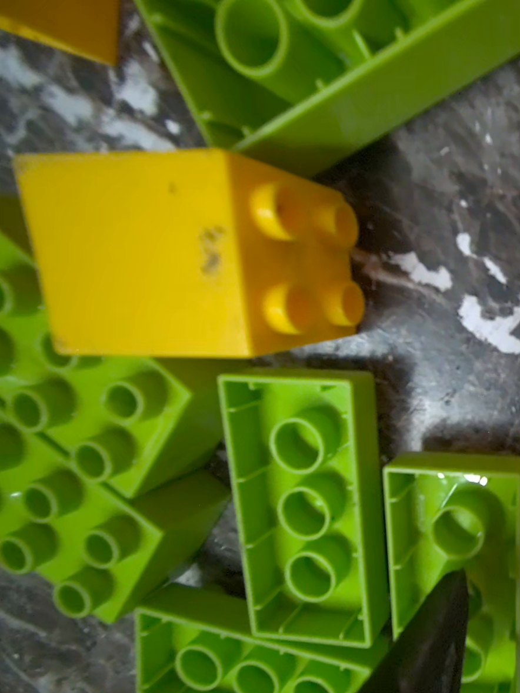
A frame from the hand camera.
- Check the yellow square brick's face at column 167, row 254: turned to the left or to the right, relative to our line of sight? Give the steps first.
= Normal (right, down, forward): (-0.64, 0.15, -0.75)
Result: left
